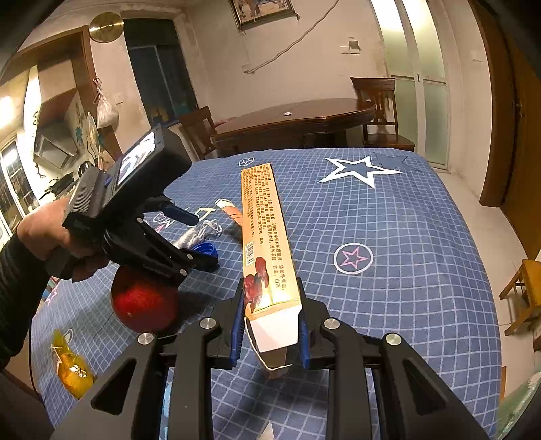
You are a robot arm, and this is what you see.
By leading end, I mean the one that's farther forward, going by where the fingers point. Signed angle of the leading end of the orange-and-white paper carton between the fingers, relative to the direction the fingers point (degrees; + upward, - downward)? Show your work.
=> Ends: upper column 258, row 164; lower column 279, row 358
Axis, lower to upper (right, down, forward): x=-0.09, y=-0.64, z=0.76
Fingers: x=0.00, y=-0.21, z=0.98
Result: 28
